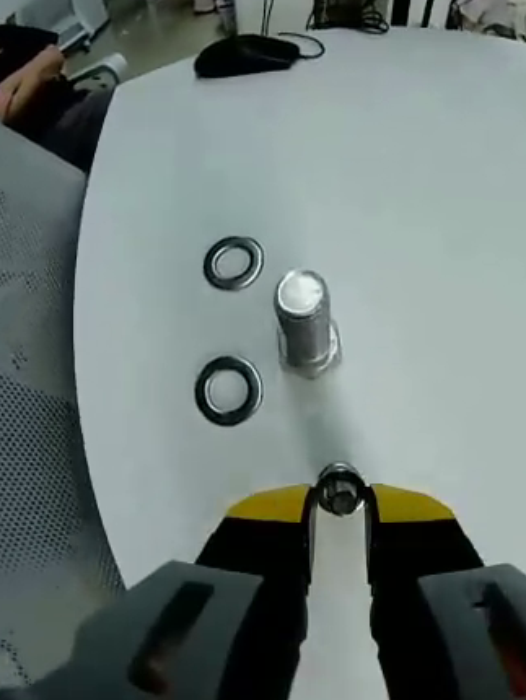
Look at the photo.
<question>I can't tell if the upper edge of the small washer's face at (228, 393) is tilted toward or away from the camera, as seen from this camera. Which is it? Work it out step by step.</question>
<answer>Normal (right, down, forward): (-0.17, -0.28, -0.94)
Result: Away from the camera</answer>
